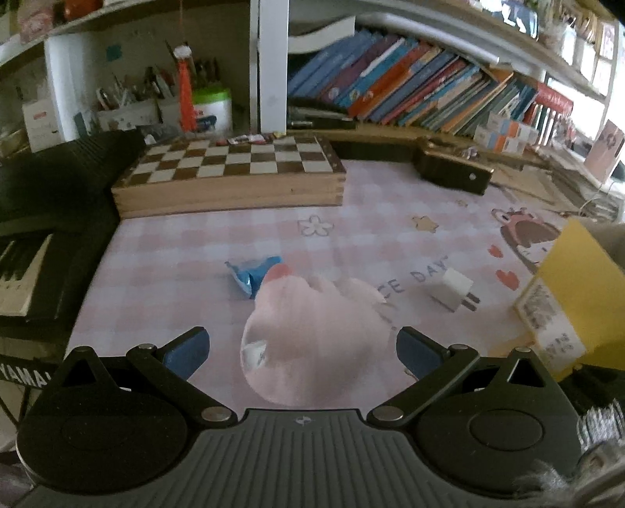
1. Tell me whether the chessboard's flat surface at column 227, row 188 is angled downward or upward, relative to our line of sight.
down
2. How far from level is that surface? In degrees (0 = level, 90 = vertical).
83°
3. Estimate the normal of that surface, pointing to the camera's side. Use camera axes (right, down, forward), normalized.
[0.16, 0.58, -0.80]
